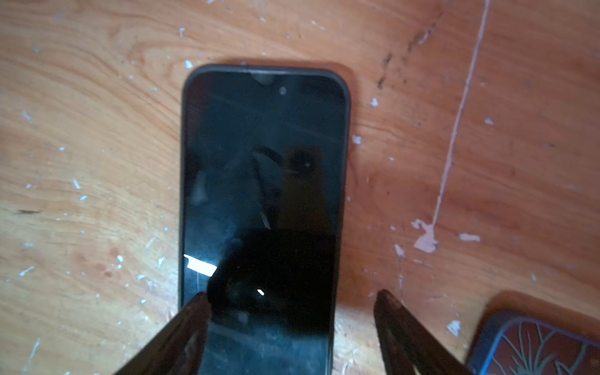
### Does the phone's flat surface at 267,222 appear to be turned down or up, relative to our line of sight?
Down

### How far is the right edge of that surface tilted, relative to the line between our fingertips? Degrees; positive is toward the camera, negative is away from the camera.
3

